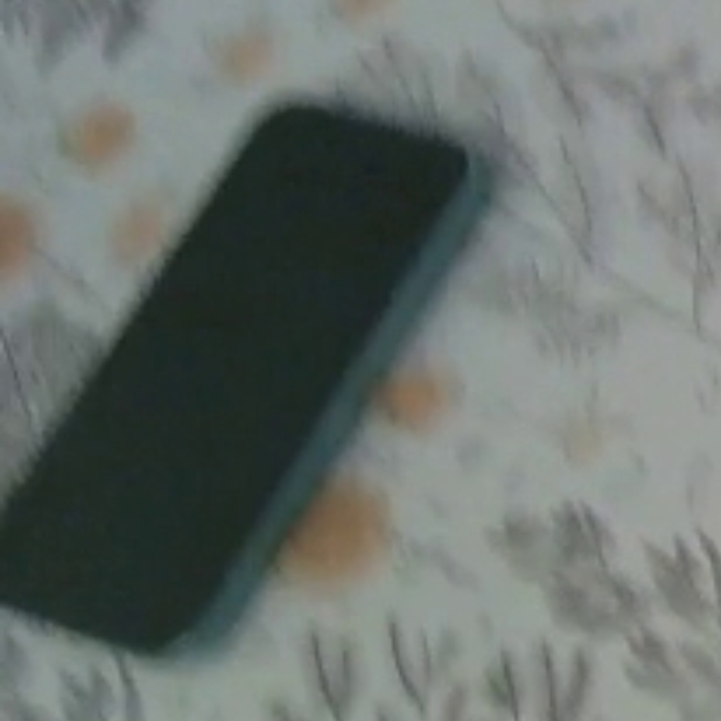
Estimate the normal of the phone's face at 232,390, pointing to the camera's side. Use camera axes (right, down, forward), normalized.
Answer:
(-0.60, -0.35, -0.72)
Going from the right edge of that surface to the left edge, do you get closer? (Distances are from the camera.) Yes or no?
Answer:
No.
